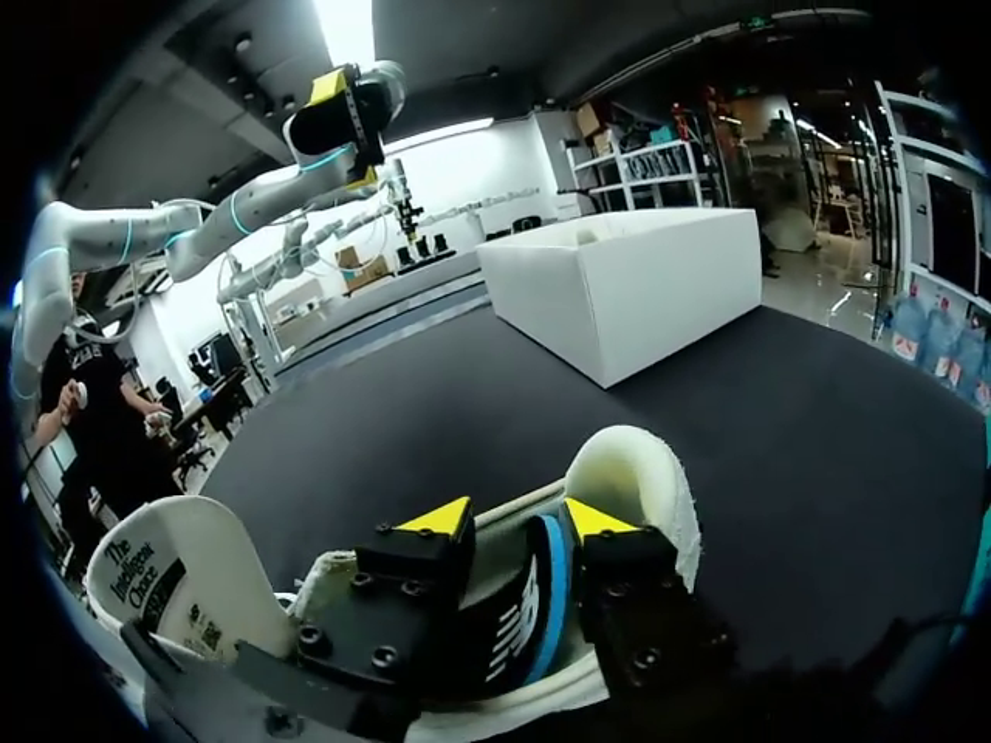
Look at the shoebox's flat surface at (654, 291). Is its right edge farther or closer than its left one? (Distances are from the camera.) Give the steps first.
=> Normal (right, down, forward): (0.30, 0.38, -0.87)
Result: Farther.
